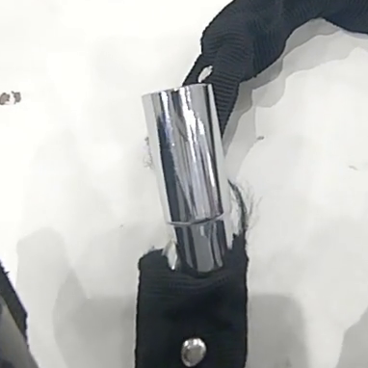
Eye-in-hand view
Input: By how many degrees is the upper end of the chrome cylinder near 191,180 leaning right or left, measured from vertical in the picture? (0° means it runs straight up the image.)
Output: 11 deg left
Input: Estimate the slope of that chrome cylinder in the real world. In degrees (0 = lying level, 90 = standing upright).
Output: 24 deg
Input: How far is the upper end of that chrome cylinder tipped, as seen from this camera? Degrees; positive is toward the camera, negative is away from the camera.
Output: 2
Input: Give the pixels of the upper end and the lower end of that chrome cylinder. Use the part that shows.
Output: 173,88 and 209,272
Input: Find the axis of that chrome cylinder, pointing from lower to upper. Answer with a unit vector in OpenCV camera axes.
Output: [-0.19, -0.98, -0.04]
